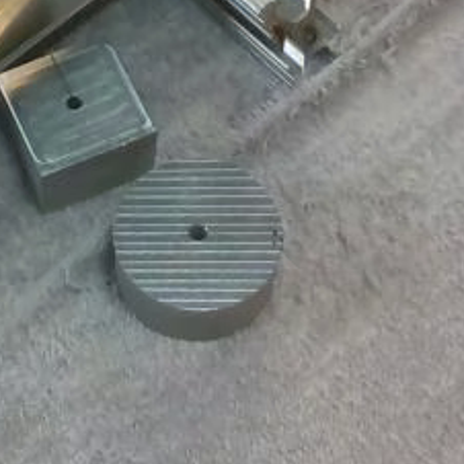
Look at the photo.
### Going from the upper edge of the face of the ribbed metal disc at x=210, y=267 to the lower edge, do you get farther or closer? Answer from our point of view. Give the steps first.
Normal (right, down, forward): (0.04, -0.39, -0.92)
Result: closer

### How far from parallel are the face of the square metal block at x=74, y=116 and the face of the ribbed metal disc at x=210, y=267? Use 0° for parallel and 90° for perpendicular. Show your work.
Normal (right, down, forward): (0.05, -0.38, -0.92)
Other normal: (0.04, -0.39, -0.92)
Result: 1 degree

